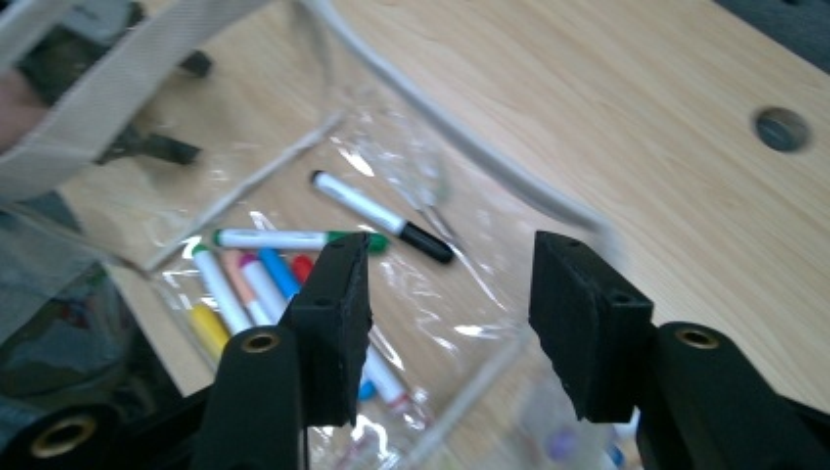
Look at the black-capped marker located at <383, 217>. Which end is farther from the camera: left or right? left
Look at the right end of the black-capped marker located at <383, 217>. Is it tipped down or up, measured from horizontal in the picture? down
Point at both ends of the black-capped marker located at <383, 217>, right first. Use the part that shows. <452, 258> and <312, 175>
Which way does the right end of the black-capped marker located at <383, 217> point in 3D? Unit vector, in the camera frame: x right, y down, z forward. [0.84, 0.50, -0.23]
